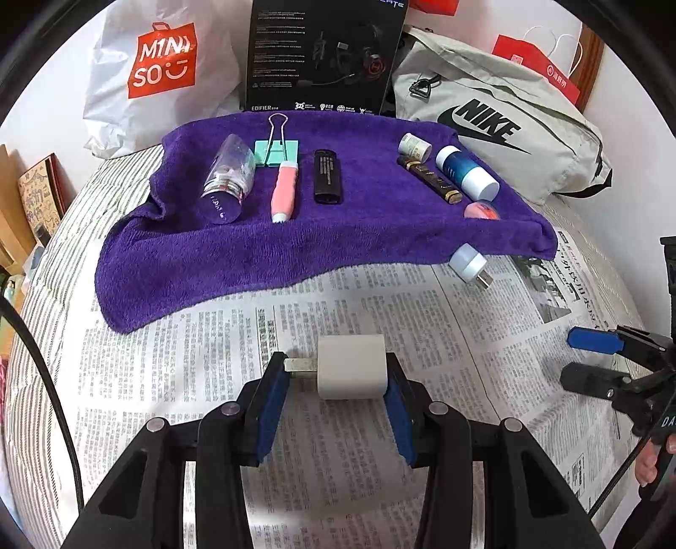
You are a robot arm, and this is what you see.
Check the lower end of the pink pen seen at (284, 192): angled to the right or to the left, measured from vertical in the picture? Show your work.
Ends: lower (280, 223); upper (289, 162)
Result: to the left
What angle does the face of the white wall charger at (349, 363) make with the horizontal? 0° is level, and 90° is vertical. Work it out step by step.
Normal (right, down, forward): (0.04, -0.54, -0.84)
Up: (0.14, -0.63, -0.76)
Result: 9°
